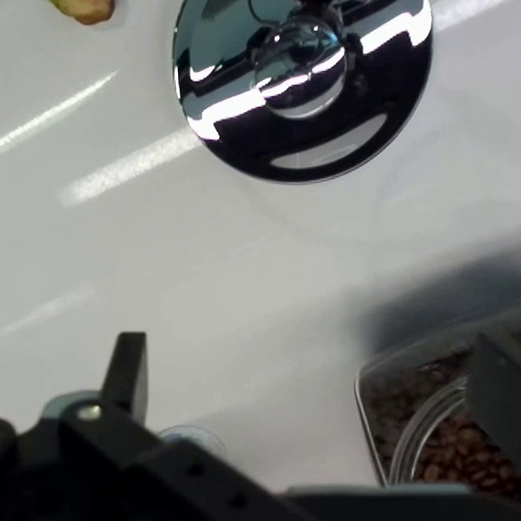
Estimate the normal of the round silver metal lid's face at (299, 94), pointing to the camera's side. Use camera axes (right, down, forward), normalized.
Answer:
(-0.05, 0.47, -0.88)
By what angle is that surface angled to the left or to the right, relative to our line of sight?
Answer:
0 degrees
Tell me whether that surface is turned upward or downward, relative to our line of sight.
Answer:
Down
